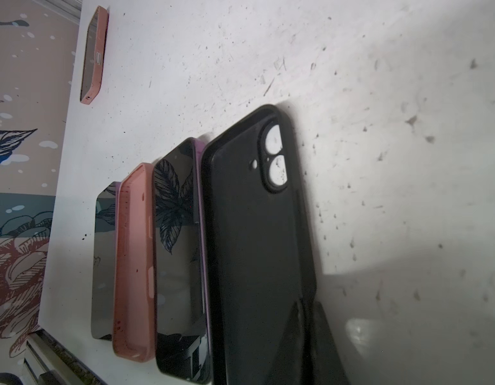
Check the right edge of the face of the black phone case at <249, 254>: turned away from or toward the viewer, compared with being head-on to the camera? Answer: Toward the viewer
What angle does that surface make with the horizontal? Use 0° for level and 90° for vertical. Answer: 1 deg
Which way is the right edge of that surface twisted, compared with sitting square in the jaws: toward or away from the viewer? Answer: Toward the viewer
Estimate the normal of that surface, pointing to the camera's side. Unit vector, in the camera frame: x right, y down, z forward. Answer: [-0.75, -0.10, -0.65]
